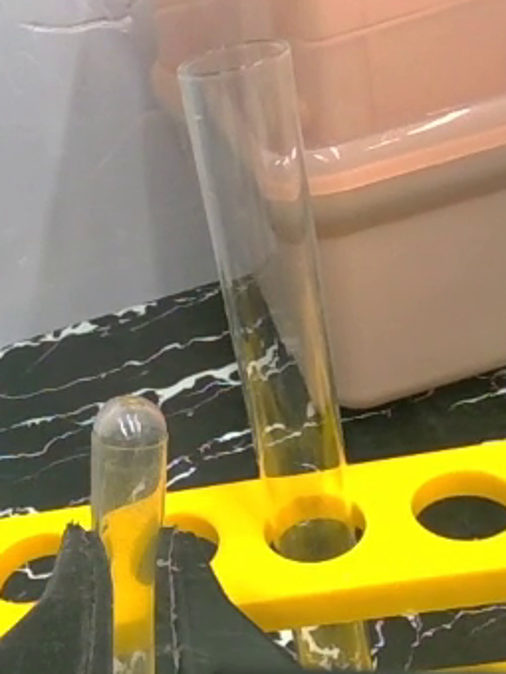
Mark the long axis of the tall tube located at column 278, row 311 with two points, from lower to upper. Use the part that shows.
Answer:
column 319, row 561 and column 233, row 45
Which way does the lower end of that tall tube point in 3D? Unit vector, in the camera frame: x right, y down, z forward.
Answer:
[0.17, 0.87, 0.46]
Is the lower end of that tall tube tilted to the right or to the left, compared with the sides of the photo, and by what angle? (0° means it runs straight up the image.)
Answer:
to the right by 9 deg
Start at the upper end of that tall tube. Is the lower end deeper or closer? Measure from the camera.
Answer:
deeper
